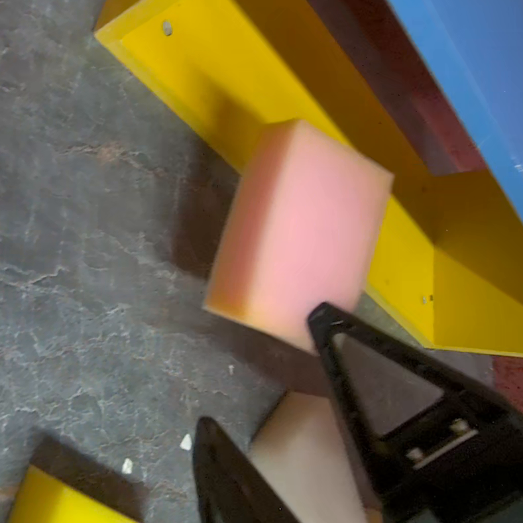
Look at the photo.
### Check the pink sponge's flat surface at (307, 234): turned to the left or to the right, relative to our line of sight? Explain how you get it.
Normal (right, down, forward): x=0.65, y=0.10, z=-0.76
Result: To the right.

